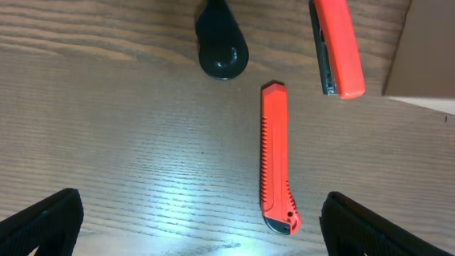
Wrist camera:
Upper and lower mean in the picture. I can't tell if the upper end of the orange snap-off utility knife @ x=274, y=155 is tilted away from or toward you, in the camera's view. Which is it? Toward
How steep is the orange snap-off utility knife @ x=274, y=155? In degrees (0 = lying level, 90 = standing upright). 4 deg
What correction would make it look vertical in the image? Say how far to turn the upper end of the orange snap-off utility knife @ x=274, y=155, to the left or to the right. Turn it 2 deg right
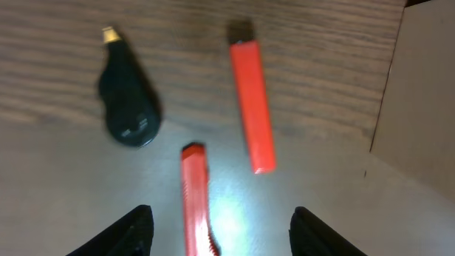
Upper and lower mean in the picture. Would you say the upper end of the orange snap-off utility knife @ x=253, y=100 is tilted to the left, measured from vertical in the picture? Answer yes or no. Yes
